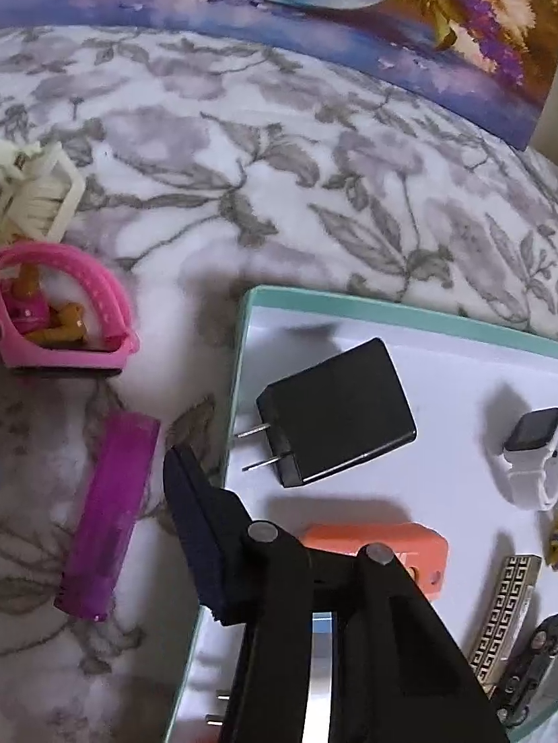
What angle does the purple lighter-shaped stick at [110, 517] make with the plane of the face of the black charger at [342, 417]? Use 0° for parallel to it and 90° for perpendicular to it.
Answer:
3°
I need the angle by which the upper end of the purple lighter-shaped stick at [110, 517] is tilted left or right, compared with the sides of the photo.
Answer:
right by 16°
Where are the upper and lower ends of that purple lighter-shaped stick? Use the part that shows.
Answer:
[138, 412] and [77, 619]
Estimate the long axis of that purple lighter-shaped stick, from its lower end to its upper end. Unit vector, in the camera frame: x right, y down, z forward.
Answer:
(0.11, -0.93, 0.36)
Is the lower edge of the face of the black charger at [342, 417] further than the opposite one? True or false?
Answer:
false
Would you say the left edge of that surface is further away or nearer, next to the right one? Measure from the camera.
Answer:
nearer
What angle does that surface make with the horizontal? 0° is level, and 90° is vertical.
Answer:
7°
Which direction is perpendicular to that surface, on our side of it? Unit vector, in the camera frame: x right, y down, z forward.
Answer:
(0.20, -0.28, -0.94)
